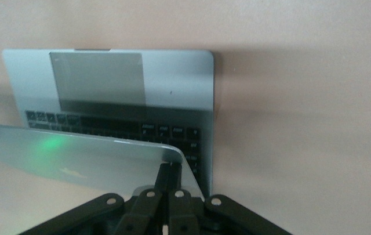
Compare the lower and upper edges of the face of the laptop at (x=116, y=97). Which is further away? lower
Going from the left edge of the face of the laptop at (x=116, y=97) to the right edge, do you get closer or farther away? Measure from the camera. closer
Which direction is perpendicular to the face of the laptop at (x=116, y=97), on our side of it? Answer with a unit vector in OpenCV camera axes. x=-0.29, y=0.38, z=-0.88
